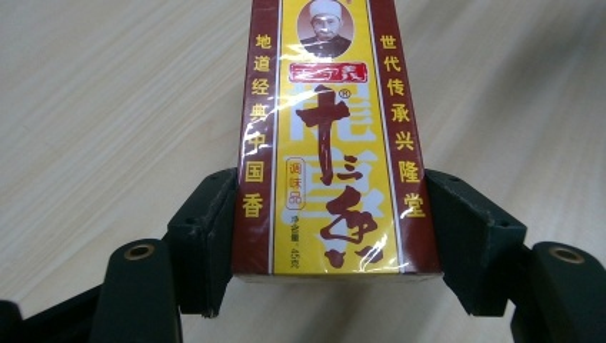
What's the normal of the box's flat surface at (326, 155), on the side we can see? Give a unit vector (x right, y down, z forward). x=-0.01, y=-0.38, z=-0.93
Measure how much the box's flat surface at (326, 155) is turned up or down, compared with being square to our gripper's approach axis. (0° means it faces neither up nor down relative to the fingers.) 41 degrees up.
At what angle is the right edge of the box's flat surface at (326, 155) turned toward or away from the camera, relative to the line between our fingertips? 1 degree toward.
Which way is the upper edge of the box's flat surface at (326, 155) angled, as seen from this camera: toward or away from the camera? Away.
